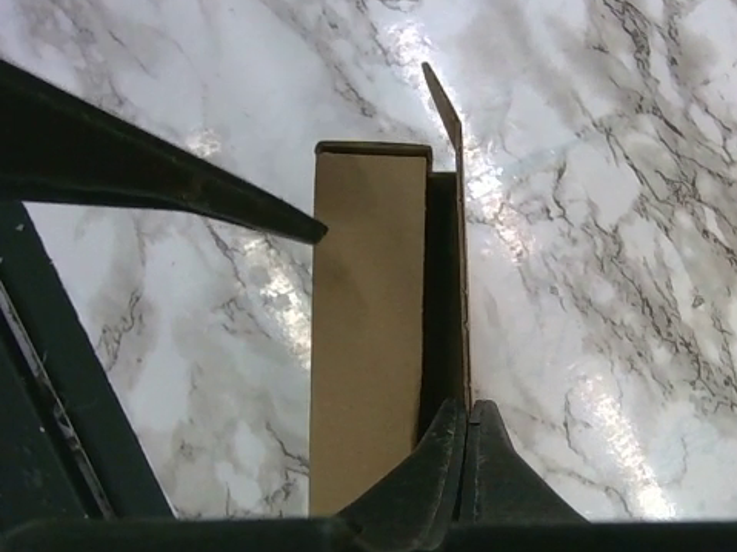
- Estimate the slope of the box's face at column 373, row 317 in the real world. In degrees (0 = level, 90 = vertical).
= 4 degrees
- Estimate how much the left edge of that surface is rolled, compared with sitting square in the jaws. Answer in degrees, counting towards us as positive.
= 4
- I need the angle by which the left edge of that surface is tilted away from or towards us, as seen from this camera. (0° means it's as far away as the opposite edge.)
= away from us by 8 degrees
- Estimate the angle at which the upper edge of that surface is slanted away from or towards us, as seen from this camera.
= away from us by 1 degree
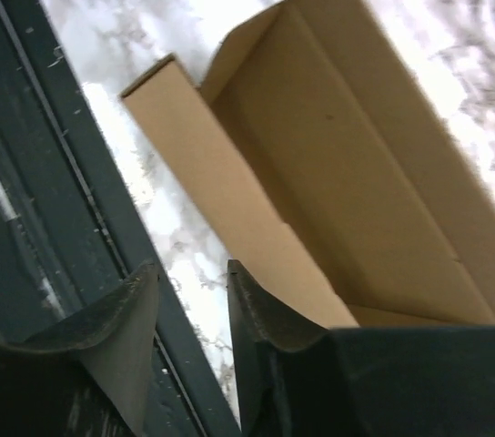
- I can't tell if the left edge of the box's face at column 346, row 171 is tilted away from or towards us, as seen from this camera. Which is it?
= away from us
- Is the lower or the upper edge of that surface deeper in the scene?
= the lower edge
